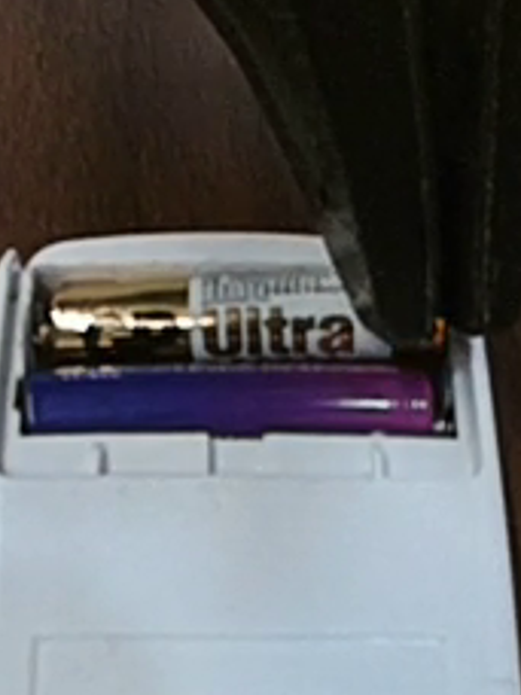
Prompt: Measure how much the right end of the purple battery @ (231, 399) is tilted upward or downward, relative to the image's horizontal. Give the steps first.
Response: Ends: right (437, 404); left (25, 403)
Result: 0 degrees.

